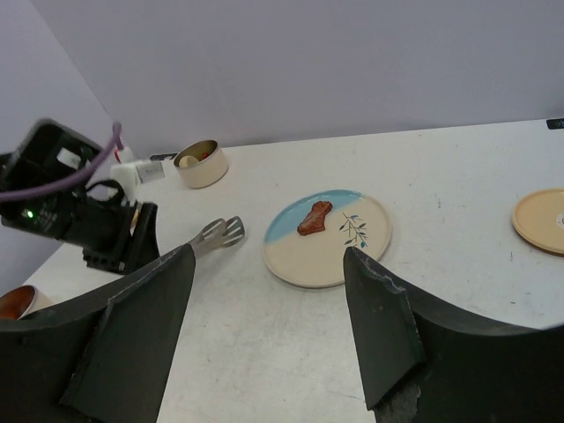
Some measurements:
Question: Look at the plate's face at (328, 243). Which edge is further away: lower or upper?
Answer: Upper.

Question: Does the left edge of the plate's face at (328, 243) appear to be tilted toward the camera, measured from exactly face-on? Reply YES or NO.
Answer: NO

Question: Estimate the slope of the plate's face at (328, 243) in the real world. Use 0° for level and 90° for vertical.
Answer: 0 degrees.

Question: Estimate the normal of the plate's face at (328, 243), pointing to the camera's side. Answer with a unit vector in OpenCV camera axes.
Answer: [-0.31, -0.73, -0.61]

